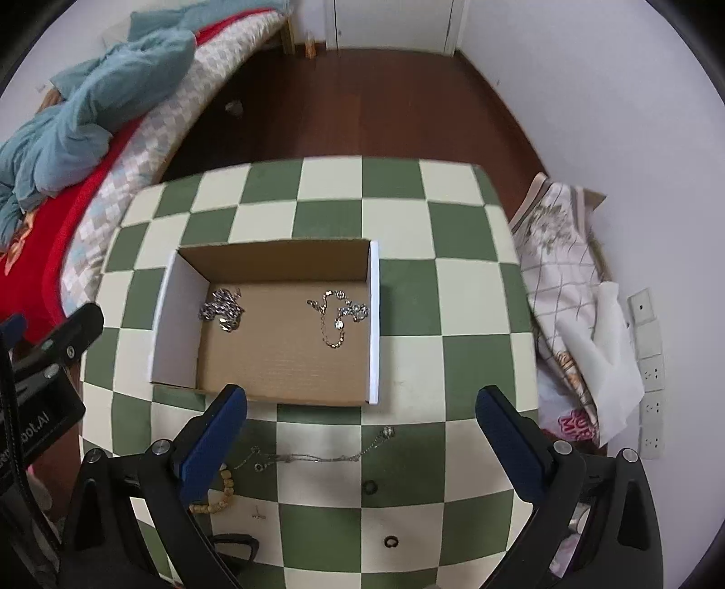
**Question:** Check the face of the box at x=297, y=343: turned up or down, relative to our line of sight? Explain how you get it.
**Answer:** Normal (right, down, forward): [0.01, -0.35, -0.94]
Result: up

